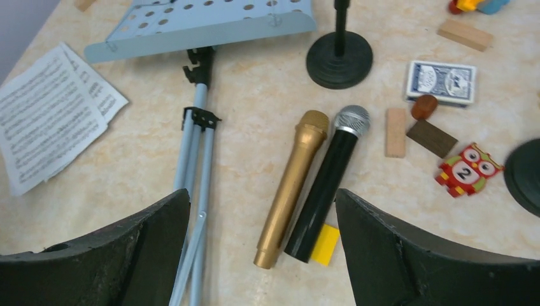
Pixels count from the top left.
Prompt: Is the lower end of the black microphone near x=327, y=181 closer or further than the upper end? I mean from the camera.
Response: closer

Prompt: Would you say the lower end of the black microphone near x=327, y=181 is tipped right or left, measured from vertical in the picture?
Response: left

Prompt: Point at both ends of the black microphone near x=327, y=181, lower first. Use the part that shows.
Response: x=295, y=257 and x=358, y=105

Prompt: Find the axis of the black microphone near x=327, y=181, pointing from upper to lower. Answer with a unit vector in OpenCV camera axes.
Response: x=-0.42, y=0.89, z=-0.20

